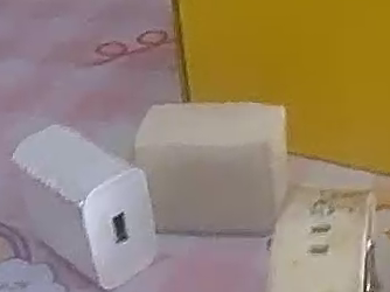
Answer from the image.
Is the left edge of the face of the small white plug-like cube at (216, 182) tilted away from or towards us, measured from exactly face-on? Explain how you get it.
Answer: Normal (right, down, forward): x=-0.21, y=0.47, z=-0.86
Result: away from us
